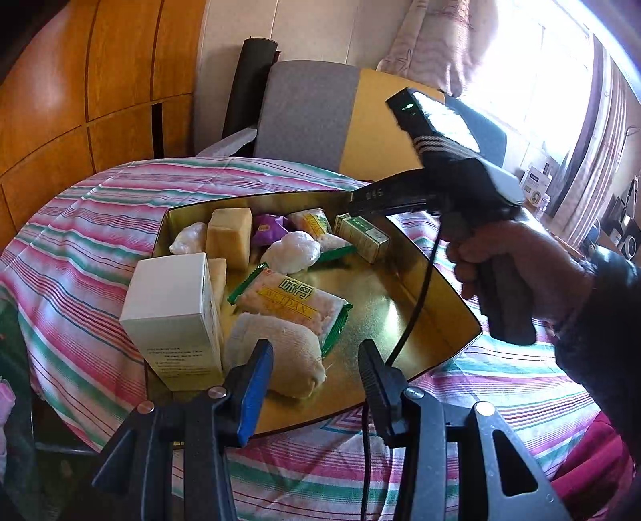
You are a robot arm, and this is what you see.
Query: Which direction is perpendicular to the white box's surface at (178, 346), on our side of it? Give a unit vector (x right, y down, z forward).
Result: [0.26, 0.62, -0.74]
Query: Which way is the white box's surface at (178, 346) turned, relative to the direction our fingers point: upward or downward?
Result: Down
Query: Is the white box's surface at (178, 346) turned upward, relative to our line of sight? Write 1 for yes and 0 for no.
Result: 0
